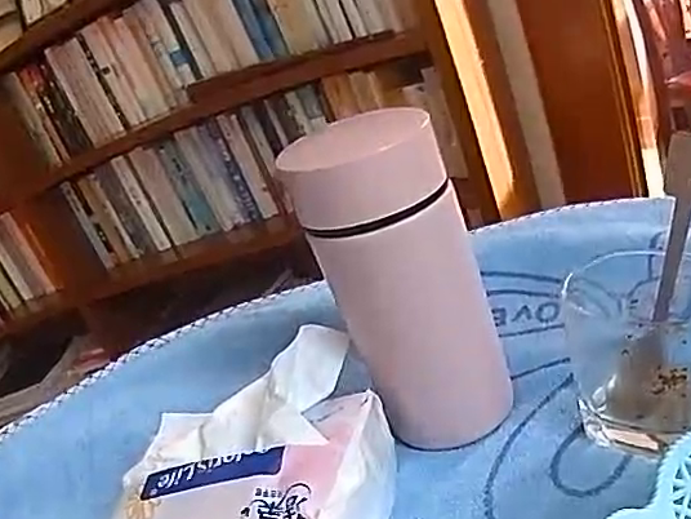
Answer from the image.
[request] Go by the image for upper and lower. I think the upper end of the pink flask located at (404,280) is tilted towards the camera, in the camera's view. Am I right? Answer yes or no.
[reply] yes
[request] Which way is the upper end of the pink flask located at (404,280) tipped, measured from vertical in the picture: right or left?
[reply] left
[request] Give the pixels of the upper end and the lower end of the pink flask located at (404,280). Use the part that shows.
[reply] (344,119) and (461,445)
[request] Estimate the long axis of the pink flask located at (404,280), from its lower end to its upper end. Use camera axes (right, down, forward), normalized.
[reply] [-0.33, -0.83, -0.45]
